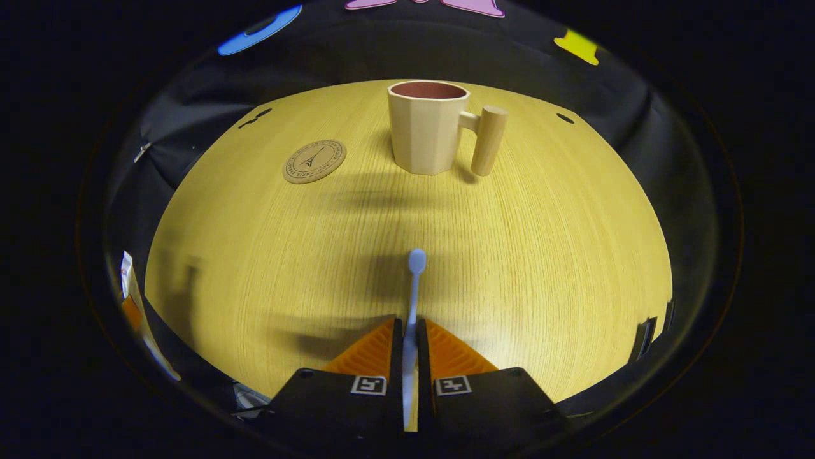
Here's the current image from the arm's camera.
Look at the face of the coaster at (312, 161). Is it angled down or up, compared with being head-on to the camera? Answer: Up.
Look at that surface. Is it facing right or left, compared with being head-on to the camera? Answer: Left.
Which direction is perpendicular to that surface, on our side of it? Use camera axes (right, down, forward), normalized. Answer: (-0.09, -0.41, -0.91)
